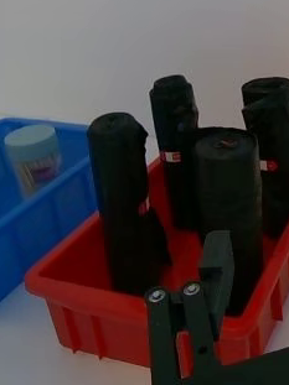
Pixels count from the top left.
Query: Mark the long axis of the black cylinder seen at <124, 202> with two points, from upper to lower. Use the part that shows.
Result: <105, 114> and <144, 294>
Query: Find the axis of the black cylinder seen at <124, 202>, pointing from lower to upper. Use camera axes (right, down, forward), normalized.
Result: x=-0.18, y=-0.82, z=-0.55
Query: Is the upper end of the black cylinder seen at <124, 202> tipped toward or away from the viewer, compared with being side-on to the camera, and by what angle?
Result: 35° toward the viewer
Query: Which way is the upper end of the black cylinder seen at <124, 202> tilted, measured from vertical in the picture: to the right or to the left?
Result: to the left
